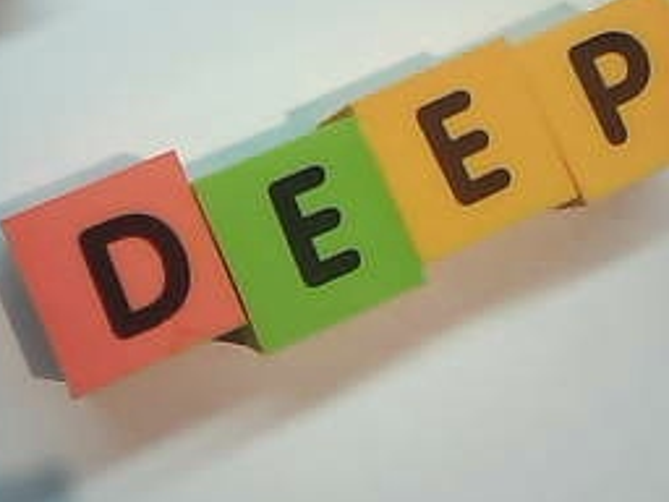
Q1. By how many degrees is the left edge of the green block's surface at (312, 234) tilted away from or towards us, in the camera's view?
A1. 11° towards.

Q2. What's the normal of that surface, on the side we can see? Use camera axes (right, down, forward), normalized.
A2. x=0.20, y=-0.01, z=-0.98

